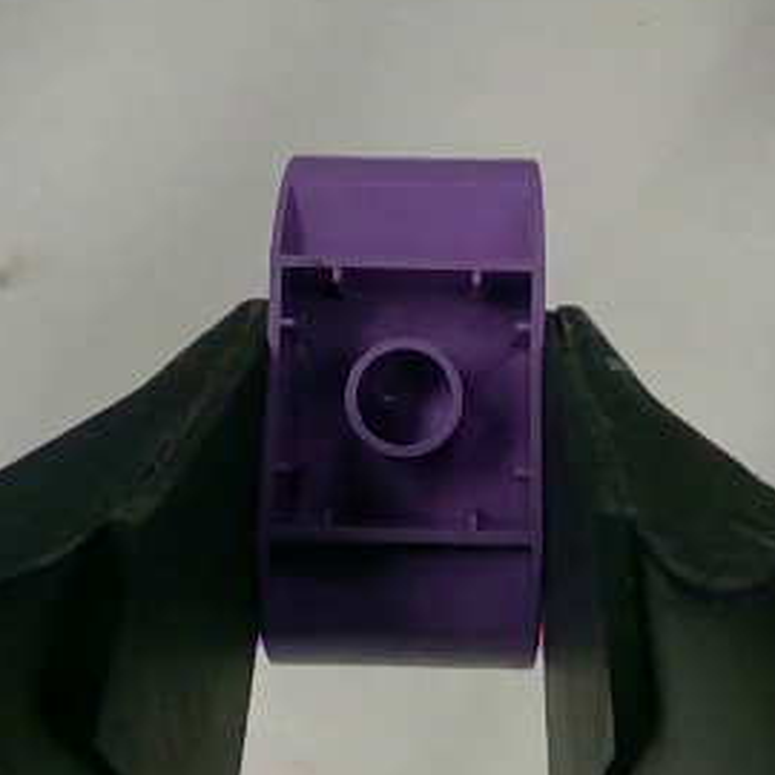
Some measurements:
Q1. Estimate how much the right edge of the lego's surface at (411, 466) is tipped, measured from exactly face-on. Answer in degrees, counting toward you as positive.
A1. 3

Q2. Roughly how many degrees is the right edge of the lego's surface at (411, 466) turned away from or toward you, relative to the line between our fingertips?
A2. Toward by 1°

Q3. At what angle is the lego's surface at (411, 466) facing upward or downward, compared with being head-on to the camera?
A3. Up by 1°

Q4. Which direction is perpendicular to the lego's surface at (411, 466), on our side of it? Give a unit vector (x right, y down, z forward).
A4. x=-0.07, y=-0.09, z=-0.99

